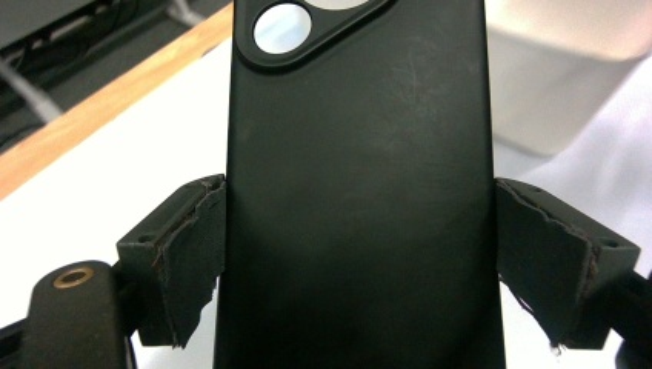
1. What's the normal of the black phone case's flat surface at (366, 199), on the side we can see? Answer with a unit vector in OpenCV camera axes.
(-0.07, -0.14, -0.99)
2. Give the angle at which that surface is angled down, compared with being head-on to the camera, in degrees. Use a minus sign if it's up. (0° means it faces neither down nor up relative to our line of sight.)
-5
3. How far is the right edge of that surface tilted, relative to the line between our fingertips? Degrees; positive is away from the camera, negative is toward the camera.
-4
